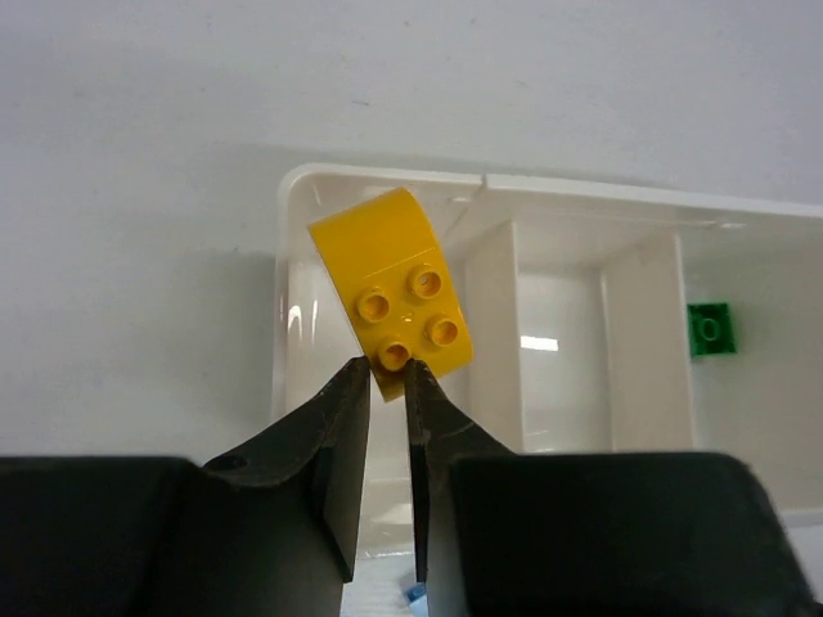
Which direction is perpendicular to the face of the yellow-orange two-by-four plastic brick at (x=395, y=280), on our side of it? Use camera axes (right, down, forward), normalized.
x=0.12, y=0.05, z=-0.99
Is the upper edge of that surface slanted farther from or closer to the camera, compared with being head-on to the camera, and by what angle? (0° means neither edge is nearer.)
0°
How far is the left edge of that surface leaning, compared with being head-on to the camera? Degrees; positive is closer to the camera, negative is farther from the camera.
5
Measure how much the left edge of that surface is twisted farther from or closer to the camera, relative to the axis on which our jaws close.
7° closer to the camera
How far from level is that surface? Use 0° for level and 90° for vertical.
14°
